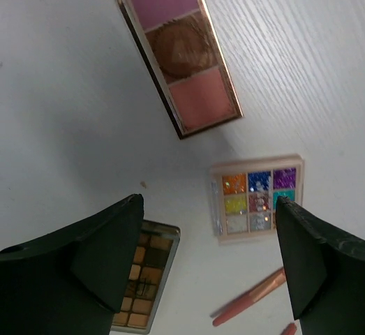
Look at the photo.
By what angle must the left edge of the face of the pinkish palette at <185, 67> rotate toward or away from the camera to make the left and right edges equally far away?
turn it toward the camera by 2 deg
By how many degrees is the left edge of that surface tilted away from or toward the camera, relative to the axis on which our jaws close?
toward by 4 deg
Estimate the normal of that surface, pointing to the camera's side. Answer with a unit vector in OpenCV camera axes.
(-0.05, 0.44, -0.90)
